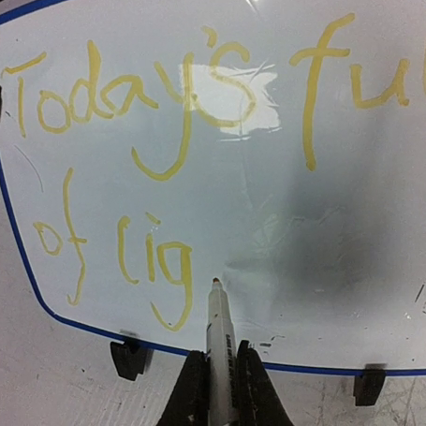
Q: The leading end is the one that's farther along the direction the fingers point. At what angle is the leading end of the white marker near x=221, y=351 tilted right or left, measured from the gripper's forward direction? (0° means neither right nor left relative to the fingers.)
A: left by 2 degrees
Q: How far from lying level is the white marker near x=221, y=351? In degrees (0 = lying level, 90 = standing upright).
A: 45 degrees
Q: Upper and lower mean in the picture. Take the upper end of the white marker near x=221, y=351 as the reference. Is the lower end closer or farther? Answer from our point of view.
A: closer
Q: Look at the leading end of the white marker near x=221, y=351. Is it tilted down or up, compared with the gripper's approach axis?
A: down
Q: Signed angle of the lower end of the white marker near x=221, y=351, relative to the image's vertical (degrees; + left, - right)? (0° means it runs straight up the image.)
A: -3
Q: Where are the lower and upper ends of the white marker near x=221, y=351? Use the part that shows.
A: x=226, y=425 and x=217, y=278
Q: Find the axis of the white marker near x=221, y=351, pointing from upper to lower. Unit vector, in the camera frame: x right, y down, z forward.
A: [0.01, 0.24, -0.97]
